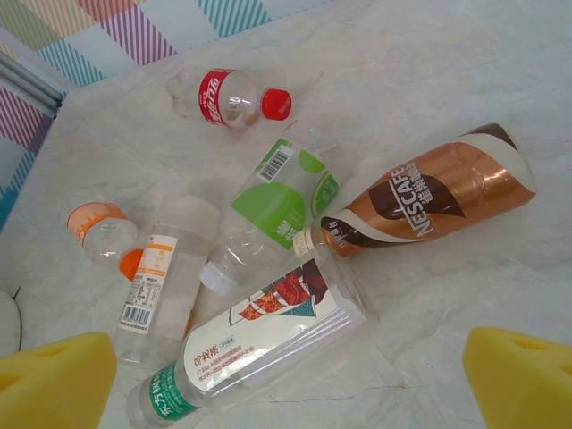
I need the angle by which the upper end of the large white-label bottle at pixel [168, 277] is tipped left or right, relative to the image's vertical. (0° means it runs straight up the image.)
right by 18°
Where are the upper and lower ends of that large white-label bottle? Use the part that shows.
[194, 197] and [138, 365]
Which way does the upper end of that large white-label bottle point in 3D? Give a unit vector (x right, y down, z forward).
x=0.21, y=-0.91, z=0.35
